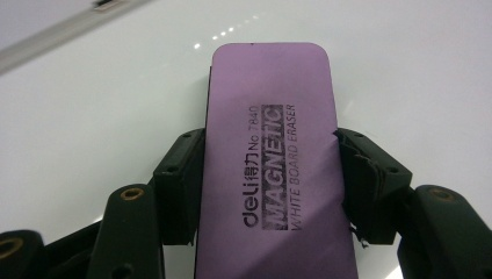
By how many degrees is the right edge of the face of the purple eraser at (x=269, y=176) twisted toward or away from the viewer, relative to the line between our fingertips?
2° toward.
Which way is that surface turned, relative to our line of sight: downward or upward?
Up.
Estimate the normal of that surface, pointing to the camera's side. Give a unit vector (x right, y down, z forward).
x=-0.03, y=-0.36, z=-0.93
